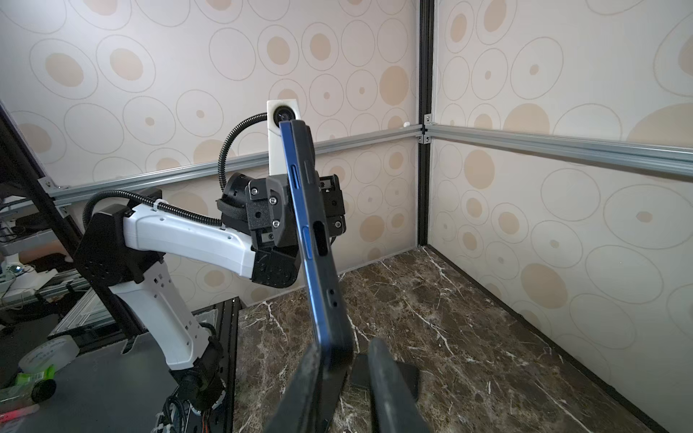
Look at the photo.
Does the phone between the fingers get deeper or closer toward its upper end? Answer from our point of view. Deeper.
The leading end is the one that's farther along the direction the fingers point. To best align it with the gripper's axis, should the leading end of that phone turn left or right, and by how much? Turn it right by 16°.
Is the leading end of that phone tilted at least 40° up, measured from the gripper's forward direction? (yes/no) No.
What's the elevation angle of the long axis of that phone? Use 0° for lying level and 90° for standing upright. 33°.
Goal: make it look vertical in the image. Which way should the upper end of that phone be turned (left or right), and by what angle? Turn it right by 11°.
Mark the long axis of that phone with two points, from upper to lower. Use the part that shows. x=290, y=120 and x=340, y=368
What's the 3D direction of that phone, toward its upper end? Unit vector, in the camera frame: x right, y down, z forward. [-0.25, -0.82, 0.51]
